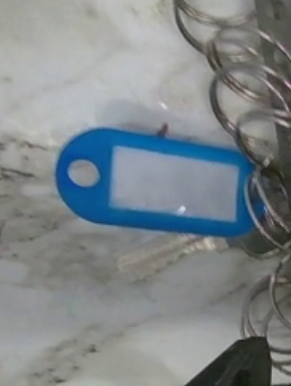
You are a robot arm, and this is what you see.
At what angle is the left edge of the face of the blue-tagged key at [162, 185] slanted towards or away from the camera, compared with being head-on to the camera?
towards by 13°
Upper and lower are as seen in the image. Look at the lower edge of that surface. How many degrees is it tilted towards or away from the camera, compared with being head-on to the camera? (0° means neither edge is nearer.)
towards by 7°
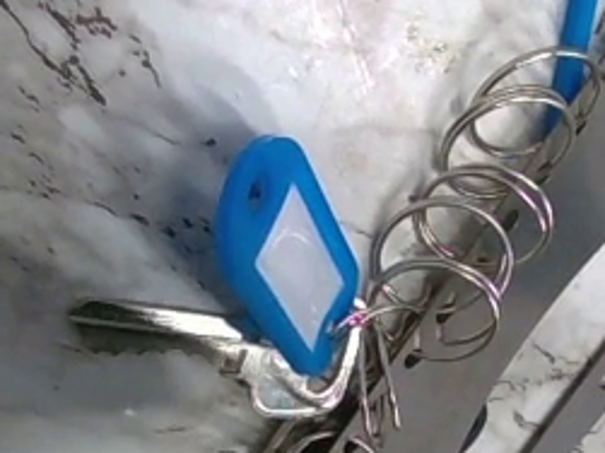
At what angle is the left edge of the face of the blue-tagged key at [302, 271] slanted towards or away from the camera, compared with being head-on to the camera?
towards by 56°
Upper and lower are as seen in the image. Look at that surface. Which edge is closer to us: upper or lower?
upper
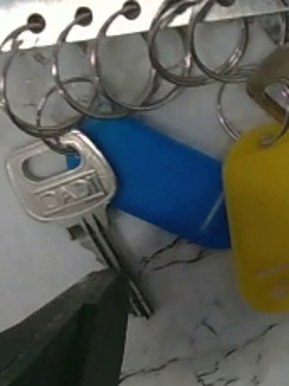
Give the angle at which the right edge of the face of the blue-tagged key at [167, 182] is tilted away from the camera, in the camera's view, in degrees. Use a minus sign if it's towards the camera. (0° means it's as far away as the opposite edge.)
-4
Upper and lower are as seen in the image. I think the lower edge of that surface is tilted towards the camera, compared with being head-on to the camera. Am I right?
no
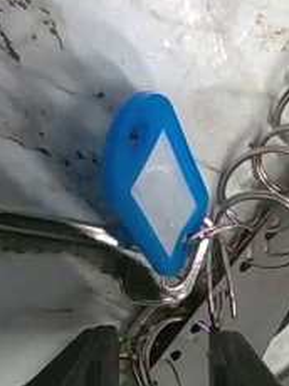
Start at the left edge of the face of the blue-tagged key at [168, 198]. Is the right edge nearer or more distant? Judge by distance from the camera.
more distant
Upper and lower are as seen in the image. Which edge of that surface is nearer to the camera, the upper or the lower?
upper
